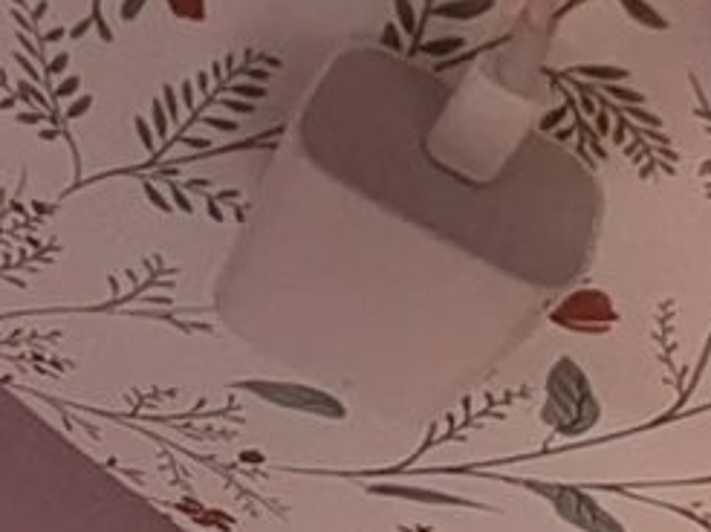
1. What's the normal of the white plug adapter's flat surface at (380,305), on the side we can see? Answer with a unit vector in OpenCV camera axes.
(-0.34, 0.68, -0.66)
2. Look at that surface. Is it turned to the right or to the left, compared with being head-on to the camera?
to the left
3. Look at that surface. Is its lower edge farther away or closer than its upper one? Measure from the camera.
farther away
